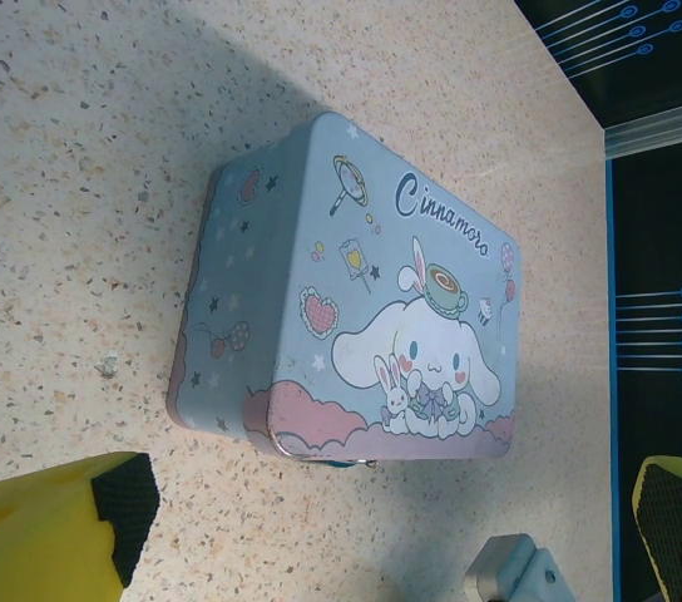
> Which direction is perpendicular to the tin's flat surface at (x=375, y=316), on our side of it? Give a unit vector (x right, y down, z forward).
(0.70, -0.06, -0.71)
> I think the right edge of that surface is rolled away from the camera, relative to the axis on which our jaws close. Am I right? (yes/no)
yes
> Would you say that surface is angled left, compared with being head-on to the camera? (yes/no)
no
